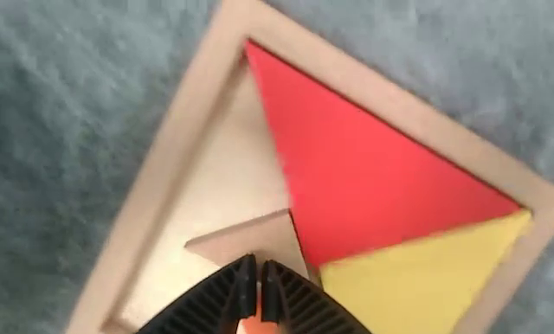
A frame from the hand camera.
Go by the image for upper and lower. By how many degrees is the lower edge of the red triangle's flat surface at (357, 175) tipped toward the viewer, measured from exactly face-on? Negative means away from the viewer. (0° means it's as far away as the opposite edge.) -9
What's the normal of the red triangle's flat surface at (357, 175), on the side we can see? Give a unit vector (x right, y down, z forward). x=-0.04, y=0.14, z=-0.99
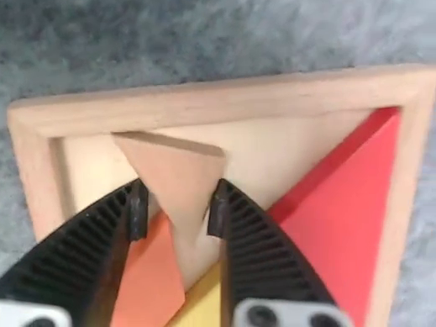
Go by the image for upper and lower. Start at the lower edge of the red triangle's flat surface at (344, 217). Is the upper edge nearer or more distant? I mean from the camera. nearer
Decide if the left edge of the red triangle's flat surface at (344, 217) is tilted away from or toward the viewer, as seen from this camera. toward
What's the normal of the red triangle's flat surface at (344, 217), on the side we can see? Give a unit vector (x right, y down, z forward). x=0.26, y=0.45, z=-0.85
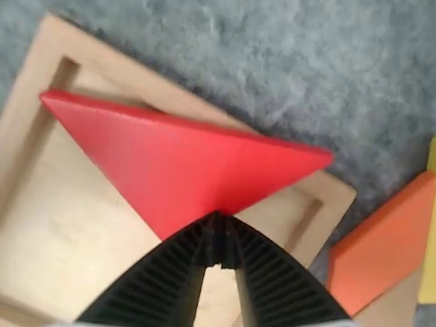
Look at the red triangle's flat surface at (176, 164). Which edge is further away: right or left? left
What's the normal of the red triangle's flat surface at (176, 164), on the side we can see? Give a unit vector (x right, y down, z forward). x=-0.12, y=0.39, z=-0.92
